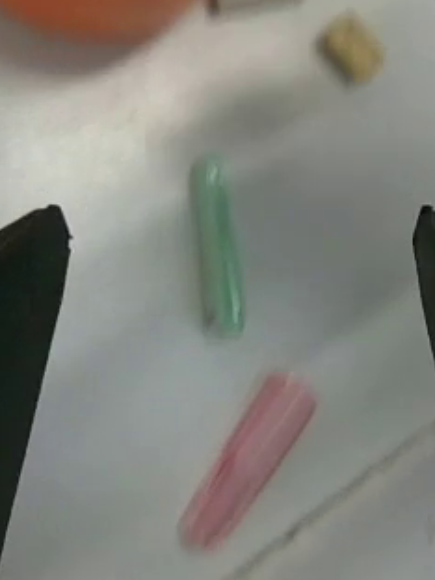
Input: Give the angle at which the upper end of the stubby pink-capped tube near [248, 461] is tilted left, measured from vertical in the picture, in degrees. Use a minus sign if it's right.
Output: -34
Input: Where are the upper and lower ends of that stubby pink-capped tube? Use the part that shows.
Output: [302, 381] and [190, 548]
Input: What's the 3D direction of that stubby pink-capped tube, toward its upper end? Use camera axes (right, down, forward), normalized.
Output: (0.60, -0.79, 0.12)
